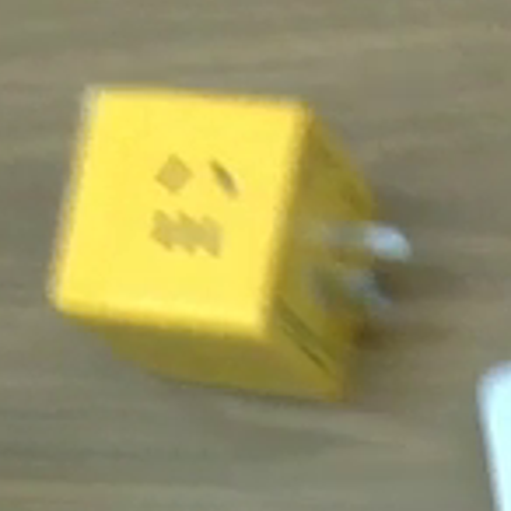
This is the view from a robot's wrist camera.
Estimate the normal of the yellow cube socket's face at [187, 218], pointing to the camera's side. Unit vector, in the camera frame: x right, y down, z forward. (-0.36, -0.39, -0.85)
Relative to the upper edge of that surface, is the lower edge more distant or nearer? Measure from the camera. Nearer.
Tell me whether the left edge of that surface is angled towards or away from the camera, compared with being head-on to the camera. Away.
